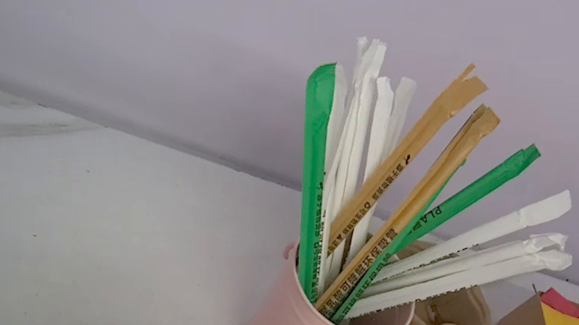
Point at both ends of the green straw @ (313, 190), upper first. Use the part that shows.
(320, 63) and (307, 302)
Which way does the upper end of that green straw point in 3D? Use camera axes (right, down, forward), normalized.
(0.02, -0.88, -0.47)
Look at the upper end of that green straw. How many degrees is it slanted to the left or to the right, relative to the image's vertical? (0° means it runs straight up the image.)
To the right by 3 degrees.
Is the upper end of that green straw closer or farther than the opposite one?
Closer.
